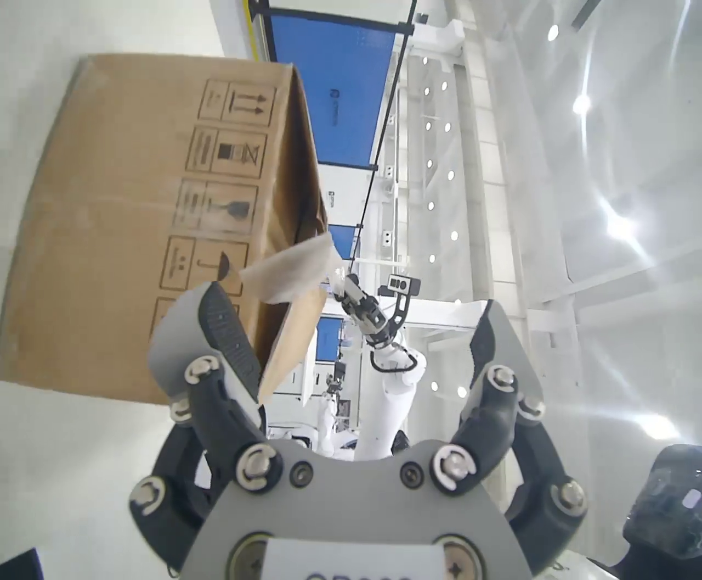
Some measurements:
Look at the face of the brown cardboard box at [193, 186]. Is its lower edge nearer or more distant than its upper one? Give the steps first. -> Normal (right, down, forward): (0.08, -0.13, -0.99)
Result: nearer
